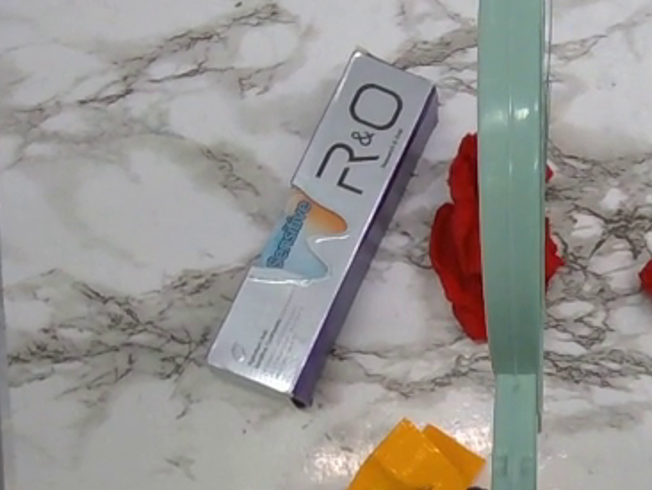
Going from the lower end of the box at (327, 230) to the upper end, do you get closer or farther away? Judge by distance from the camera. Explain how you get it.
Ends: upper (404, 66); lower (254, 387)
Axis, lower to upper (right, down, forward): (0.42, -0.88, 0.23)
Result: farther away
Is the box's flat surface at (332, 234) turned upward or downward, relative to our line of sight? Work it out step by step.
Normal (right, down, forward): (-0.22, -0.34, -0.91)
Result: upward
